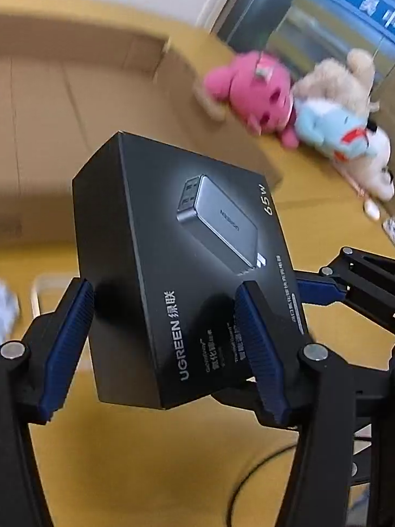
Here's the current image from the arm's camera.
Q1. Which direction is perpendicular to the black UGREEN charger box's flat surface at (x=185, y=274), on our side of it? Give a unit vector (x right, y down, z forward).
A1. x=0.64, y=-0.27, z=-0.72

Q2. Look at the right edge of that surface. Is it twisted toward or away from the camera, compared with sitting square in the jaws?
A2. Away

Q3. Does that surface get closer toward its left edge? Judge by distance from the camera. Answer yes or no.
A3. Yes

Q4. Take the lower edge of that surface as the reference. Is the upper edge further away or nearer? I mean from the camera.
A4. Further away

